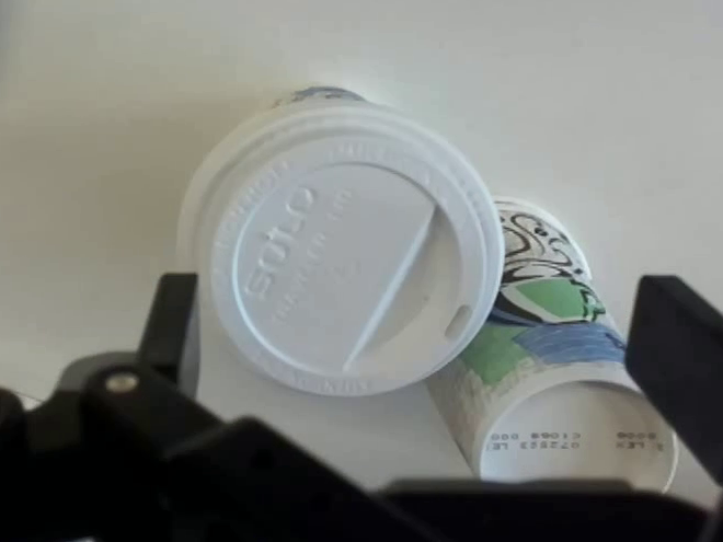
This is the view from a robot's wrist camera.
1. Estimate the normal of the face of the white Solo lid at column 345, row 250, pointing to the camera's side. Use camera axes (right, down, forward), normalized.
[0.14, 0.36, -0.92]
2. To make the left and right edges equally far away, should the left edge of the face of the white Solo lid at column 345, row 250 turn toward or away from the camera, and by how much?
Turn it away from the camera by 7 degrees.
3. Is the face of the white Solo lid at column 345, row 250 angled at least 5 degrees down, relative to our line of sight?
Yes.
